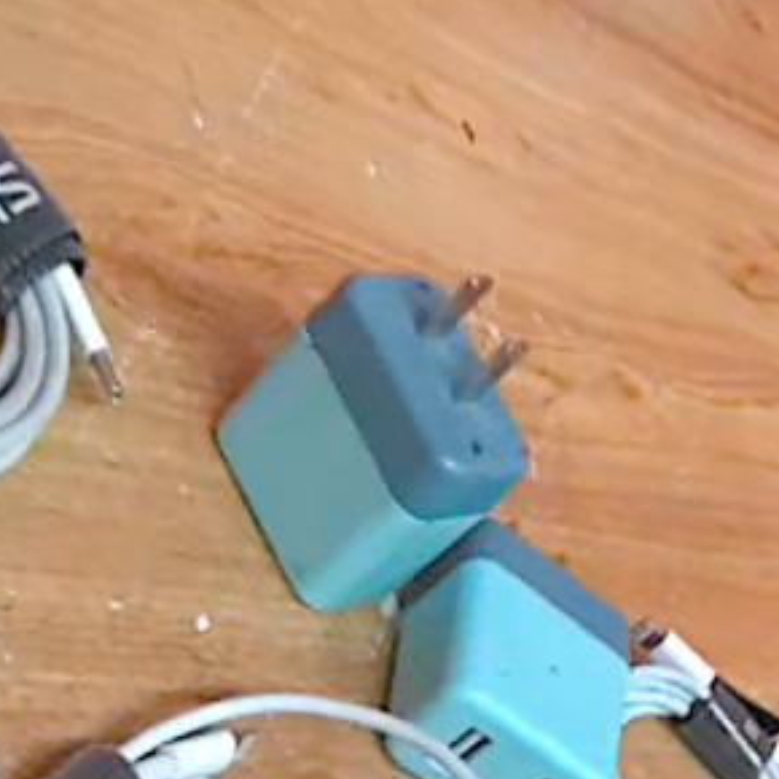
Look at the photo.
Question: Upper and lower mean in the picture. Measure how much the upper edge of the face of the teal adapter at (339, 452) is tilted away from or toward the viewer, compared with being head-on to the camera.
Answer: toward the viewer by 4 degrees

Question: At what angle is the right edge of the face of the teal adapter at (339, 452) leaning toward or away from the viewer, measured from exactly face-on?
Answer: toward the viewer by 41 degrees

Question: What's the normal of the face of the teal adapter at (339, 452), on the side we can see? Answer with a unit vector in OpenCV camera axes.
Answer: [-0.63, 0.03, -0.78]

